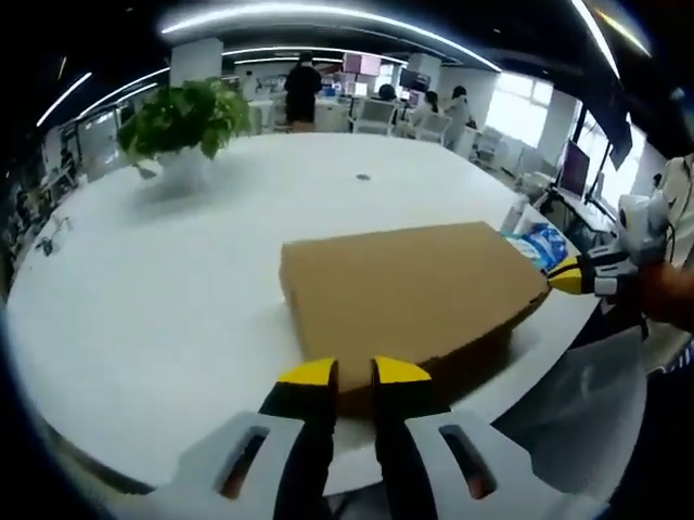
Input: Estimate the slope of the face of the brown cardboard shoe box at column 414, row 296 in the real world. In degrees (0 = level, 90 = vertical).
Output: 2°
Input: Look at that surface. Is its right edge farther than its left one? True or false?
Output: true
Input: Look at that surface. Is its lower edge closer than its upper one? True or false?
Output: true
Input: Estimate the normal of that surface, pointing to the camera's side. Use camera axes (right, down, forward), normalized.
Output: x=0.12, y=-0.74, z=-0.66
